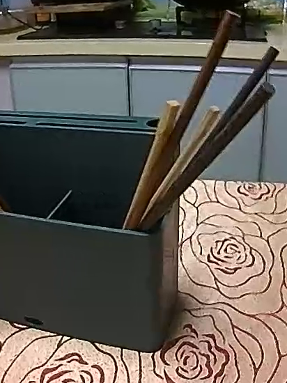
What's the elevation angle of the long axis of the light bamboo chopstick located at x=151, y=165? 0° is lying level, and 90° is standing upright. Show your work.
Ends: lower x=129, y=230; upper x=173, y=100
Axis, upper to lower (right, down, forward): [-0.25, 0.76, 0.60]
Up: [-0.03, -0.89, -0.46]
Result: 70°

